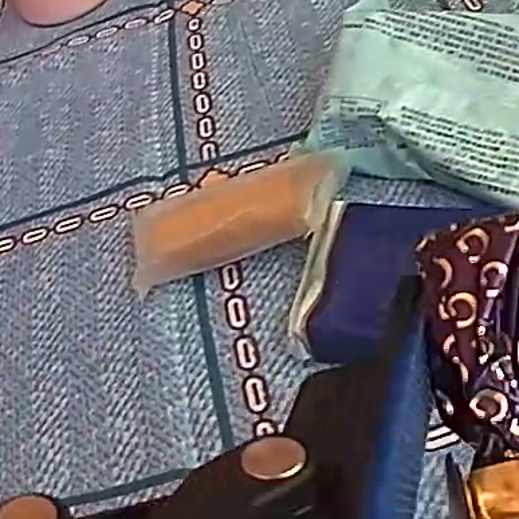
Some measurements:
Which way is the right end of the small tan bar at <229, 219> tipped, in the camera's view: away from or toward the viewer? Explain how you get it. Ends: right <337, 177>; left <121, 261>
Axis, left to right (right, down, forward): x=0.91, y=-0.36, z=-0.20
Result: Toward the viewer
